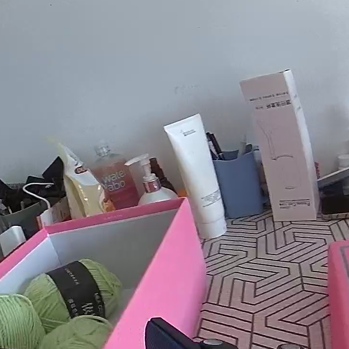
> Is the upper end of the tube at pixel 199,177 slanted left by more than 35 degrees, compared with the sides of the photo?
Nope
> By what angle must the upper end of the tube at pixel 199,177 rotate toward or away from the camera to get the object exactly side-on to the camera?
Turn it 10 degrees away from the camera
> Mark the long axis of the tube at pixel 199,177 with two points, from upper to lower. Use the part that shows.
182,117 and 212,238
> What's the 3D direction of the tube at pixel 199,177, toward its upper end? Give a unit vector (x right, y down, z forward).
x=-0.25, y=-0.96, z=-0.15
